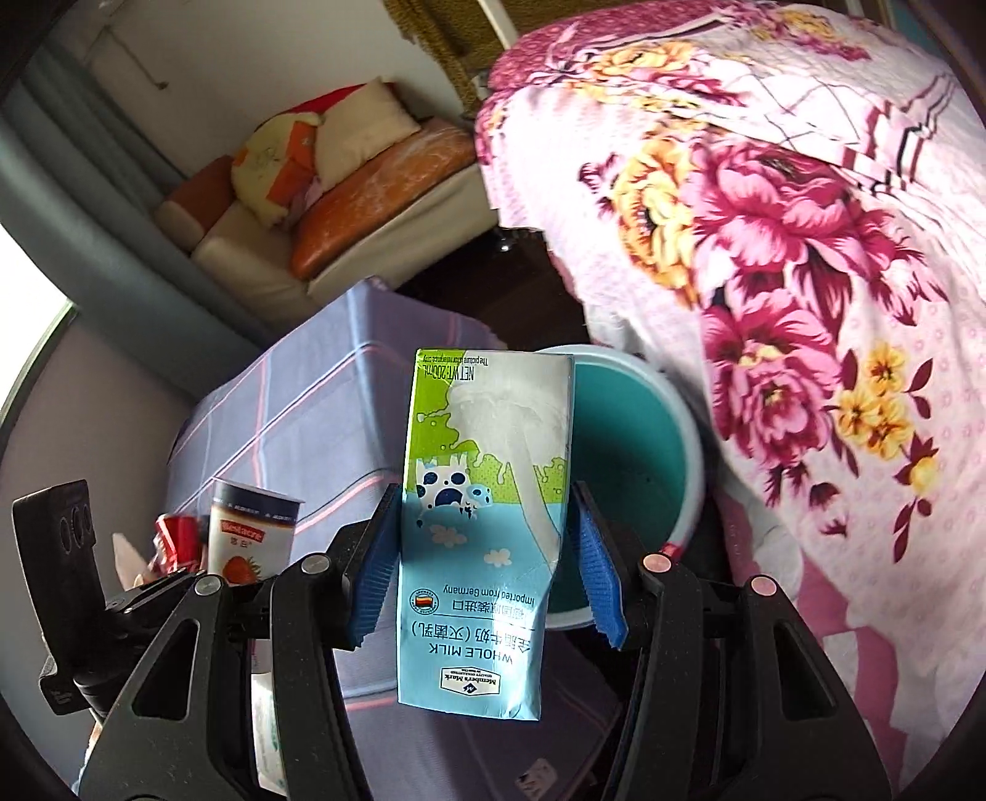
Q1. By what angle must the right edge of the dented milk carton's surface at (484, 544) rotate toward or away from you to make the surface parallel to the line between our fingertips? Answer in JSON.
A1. {"turn": "away", "degrees": 9}

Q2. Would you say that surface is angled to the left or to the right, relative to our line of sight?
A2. Left.

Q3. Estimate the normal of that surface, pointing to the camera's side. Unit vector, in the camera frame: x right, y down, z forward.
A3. [-0.13, -0.23, -0.97]

